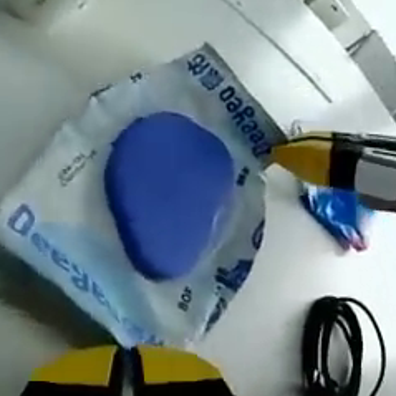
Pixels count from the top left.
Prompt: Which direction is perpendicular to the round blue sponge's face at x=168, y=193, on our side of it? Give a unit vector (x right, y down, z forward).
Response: [0.66, -0.36, -0.66]

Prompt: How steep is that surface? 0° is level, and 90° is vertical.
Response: 1 deg

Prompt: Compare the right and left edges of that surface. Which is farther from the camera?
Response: The right edge

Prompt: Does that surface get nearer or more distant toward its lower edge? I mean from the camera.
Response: Nearer

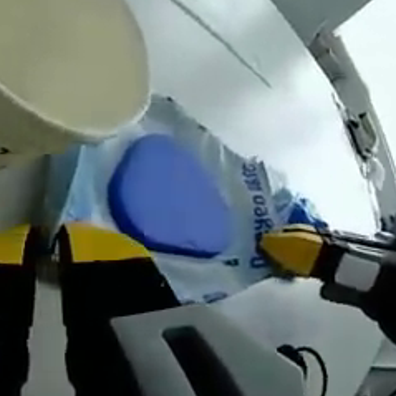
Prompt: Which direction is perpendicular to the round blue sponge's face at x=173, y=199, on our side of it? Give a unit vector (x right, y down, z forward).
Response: [0.82, -0.25, -0.52]

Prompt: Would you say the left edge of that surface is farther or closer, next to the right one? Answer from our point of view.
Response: Closer

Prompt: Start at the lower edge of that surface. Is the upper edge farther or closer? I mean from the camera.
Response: Farther

